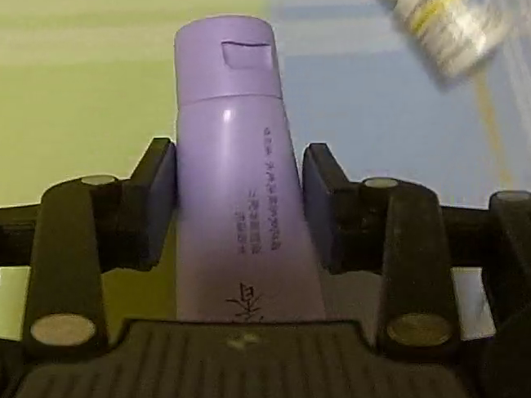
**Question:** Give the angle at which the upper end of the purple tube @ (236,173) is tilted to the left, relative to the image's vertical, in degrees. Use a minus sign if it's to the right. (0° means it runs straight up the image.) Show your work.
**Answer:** Ends: upper (219,15); lower (254,328)
Result: 6

